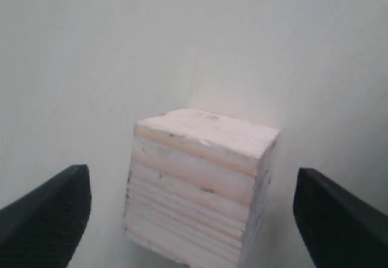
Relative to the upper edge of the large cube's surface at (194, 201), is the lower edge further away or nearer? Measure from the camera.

Further away.

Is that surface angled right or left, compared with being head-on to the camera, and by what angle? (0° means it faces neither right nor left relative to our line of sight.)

Left by 25 degrees.

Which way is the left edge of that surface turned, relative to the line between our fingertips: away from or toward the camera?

Away.

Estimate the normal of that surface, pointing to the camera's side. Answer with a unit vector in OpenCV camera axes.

[-0.40, 0.17, -0.90]

